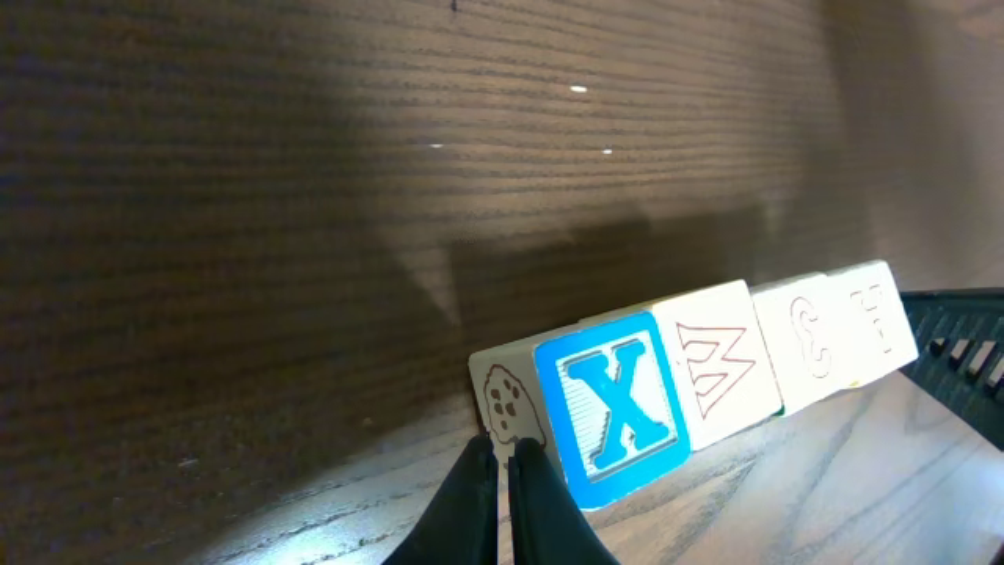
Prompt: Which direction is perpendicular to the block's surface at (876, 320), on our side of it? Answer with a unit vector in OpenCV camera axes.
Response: [0.43, -0.18, -0.88]

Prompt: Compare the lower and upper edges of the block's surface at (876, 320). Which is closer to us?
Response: Lower

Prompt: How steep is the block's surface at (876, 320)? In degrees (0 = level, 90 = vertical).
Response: 15 degrees

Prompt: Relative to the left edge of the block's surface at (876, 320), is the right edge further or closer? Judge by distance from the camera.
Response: Further

